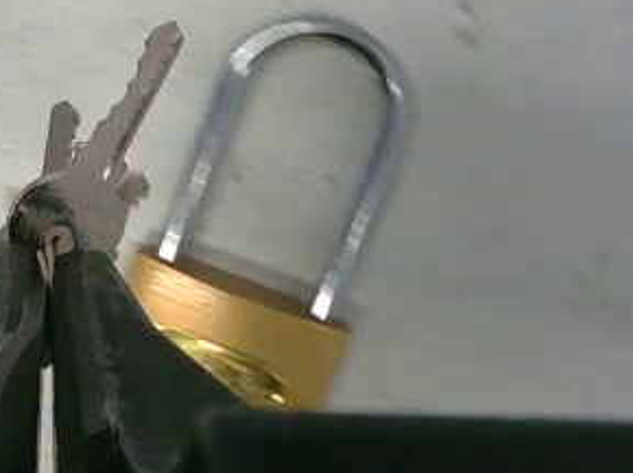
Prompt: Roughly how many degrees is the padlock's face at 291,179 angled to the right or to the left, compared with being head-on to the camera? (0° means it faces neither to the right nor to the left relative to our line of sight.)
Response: left by 2°

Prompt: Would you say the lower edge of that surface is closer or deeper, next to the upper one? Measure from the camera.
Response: deeper

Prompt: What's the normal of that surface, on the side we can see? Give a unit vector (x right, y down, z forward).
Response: x=-0.01, y=0.23, z=-0.97

